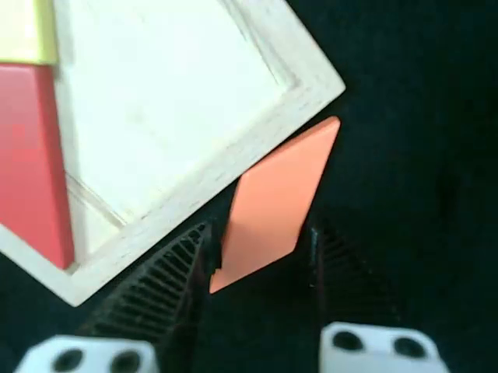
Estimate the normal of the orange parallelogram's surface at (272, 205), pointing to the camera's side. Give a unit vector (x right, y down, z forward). [0.07, 0.41, -0.91]
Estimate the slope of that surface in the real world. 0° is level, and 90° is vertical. 2 degrees
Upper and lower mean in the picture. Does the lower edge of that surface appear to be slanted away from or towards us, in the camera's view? away
